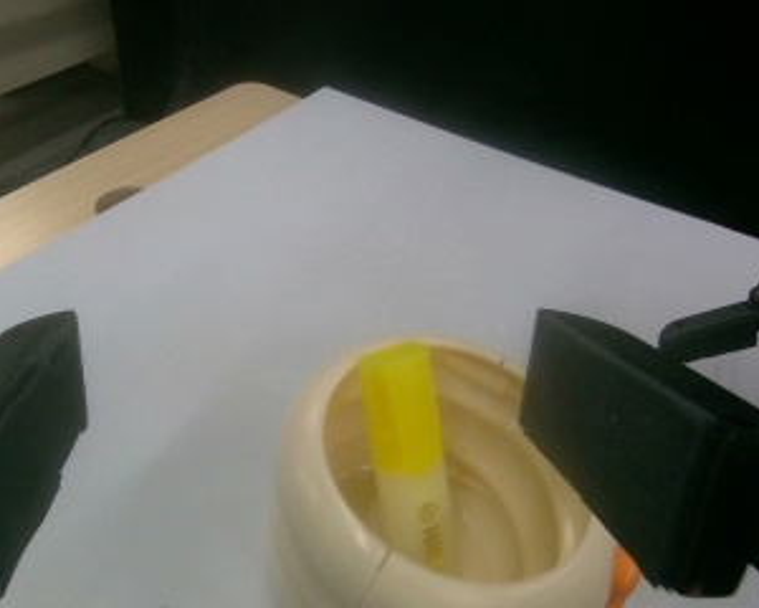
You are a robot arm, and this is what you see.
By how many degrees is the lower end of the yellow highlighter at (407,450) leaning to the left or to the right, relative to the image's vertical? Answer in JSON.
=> {"direction": "right", "degrees": 7}
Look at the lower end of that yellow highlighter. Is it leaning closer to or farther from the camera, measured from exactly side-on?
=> Farther
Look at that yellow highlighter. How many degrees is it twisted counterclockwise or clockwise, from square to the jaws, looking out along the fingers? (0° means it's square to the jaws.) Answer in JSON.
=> {"direction": "CCW", "degrees": 9}
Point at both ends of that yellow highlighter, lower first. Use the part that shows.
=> (420,569) and (394,343)
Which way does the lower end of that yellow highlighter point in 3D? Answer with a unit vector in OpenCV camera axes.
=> (0.12, 0.97, 0.20)
